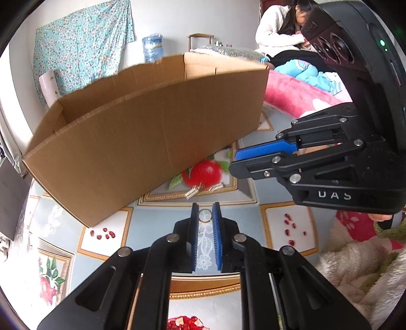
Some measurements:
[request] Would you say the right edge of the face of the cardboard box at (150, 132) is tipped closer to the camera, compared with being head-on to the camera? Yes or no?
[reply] no
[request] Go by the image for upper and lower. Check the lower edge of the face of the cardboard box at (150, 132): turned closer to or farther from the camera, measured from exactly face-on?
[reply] farther from the camera
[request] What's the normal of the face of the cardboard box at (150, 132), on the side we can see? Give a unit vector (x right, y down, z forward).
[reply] [0.63, 0.58, -0.52]
